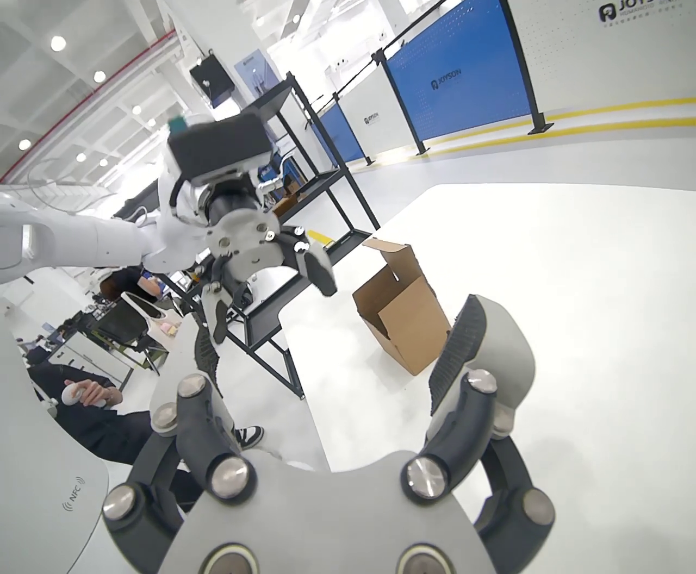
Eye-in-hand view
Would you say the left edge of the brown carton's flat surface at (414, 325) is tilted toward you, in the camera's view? yes
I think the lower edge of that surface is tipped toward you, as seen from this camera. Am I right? no
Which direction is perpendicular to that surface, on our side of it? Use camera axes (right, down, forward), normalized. (0.35, 0.27, -0.90)
